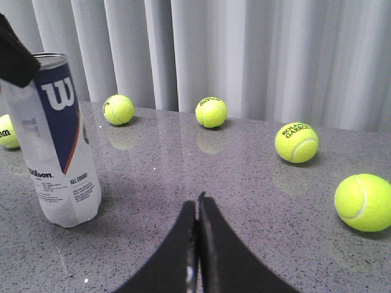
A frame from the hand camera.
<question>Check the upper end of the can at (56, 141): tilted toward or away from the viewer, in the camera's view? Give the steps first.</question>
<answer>Ends: upper (37, 53); lower (73, 226)
Axis, lower to upper (right, down, forward): [0.05, -0.85, -0.52]
Result: toward the viewer</answer>
